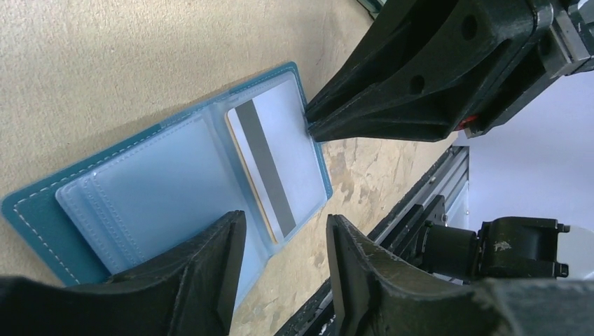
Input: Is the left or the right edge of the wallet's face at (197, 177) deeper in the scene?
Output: The right edge
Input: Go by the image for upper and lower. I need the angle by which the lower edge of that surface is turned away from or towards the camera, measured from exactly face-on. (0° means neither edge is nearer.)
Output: 7 degrees away from the camera
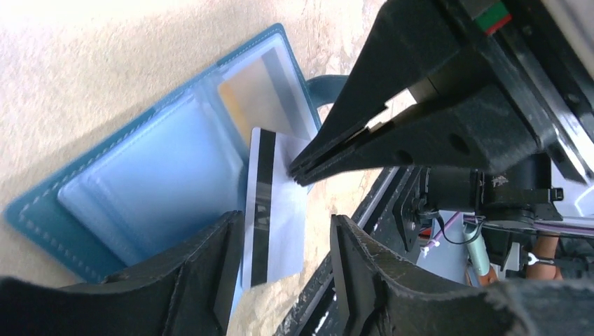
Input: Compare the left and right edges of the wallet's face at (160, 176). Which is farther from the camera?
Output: The right edge
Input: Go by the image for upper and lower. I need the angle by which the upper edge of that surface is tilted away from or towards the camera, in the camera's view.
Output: 1 degree towards the camera
